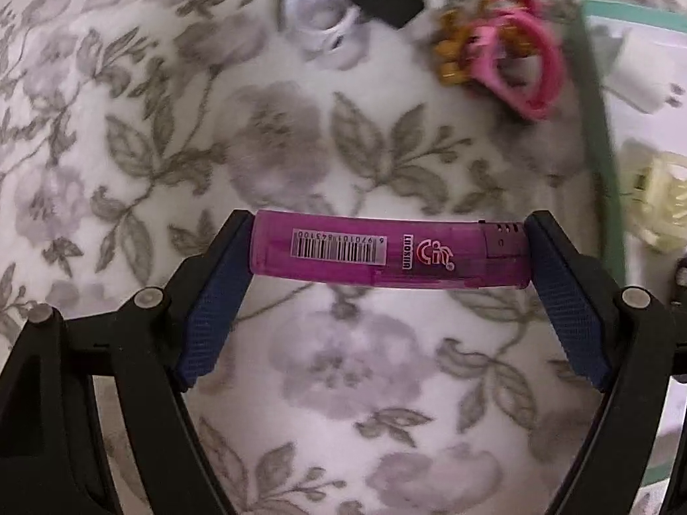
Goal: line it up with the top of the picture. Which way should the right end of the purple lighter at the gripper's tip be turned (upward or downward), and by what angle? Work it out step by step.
Ends: right x=530, y=254; left x=250, y=242
Result: Turn it up by 2°

